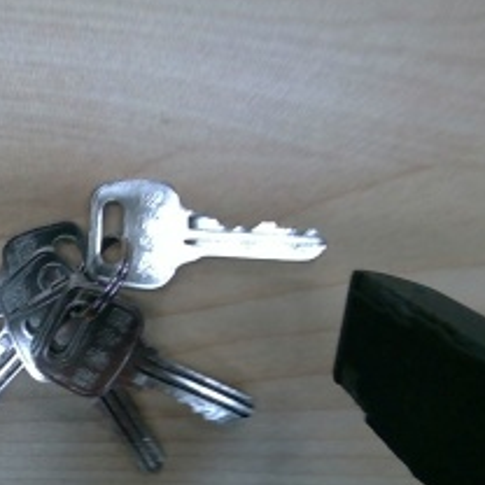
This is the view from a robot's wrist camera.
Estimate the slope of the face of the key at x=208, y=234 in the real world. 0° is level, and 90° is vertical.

3 deg

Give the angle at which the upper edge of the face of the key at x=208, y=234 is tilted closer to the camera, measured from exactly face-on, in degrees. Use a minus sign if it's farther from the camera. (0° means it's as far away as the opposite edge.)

2

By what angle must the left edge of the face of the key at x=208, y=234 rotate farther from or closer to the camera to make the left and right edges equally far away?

turn it 13 deg farther from the camera

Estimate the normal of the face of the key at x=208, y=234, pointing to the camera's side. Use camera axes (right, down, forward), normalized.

(0.28, 0.05, -0.96)

